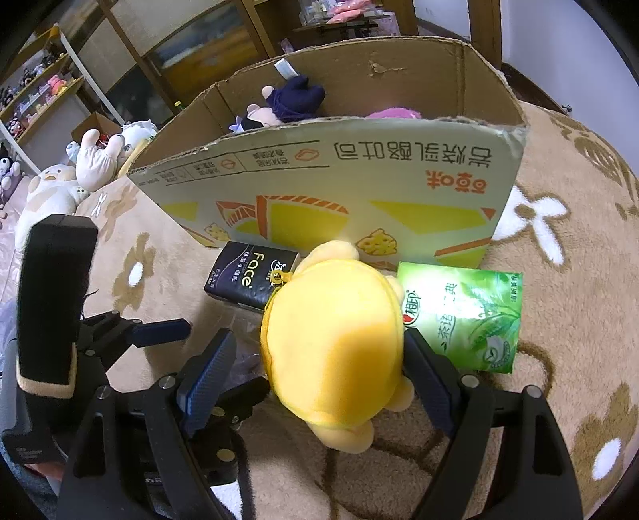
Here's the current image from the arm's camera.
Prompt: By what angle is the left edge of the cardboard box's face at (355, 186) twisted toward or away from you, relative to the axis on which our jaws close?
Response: away by 16°

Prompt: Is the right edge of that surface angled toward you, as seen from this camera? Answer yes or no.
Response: yes

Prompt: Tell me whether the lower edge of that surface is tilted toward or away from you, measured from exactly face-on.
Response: away

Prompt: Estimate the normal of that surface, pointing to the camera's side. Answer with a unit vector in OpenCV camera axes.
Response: (-0.27, 0.88, -0.39)

